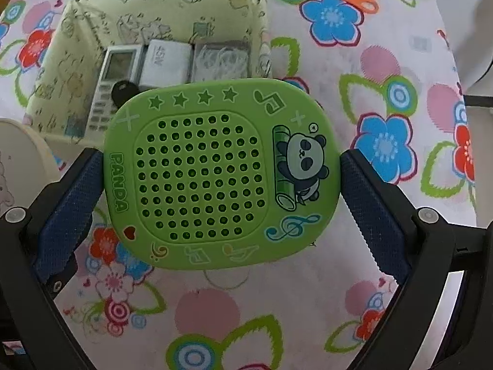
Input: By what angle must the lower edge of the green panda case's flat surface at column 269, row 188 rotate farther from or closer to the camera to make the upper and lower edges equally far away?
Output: Turn it closer to the camera by 6 degrees.
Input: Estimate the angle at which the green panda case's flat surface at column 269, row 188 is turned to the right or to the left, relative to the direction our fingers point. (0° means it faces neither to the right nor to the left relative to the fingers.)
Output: 0 degrees.
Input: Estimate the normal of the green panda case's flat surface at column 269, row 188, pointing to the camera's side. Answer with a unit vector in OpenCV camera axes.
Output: (0.08, 0.09, -0.99)
